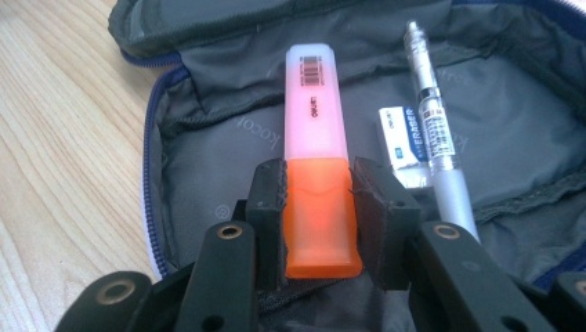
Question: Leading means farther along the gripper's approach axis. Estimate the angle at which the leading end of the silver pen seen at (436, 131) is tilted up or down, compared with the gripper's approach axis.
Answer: up by 47 degrees

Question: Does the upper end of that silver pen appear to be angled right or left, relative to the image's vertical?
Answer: left

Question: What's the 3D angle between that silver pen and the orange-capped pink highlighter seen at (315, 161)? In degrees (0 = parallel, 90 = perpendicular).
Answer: 3 degrees

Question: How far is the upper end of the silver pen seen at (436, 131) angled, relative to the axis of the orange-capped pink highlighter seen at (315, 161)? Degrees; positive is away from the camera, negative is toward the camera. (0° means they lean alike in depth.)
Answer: -2

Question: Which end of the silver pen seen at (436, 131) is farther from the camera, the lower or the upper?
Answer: upper

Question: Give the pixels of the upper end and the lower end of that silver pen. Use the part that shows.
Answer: (410, 21) and (462, 241)

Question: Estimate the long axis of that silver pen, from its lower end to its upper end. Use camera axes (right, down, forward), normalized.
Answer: x=0.01, y=-0.90, z=0.44

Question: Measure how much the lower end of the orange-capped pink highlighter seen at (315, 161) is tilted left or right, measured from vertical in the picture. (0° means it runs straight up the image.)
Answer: right by 3 degrees

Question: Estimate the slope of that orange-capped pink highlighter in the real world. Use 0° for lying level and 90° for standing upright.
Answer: 3 degrees

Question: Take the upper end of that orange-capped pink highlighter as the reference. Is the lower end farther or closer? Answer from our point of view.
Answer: closer

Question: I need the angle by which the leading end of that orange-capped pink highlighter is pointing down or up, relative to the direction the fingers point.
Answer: up by 44 degrees

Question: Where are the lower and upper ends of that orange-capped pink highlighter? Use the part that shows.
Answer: (322, 278) and (309, 43)

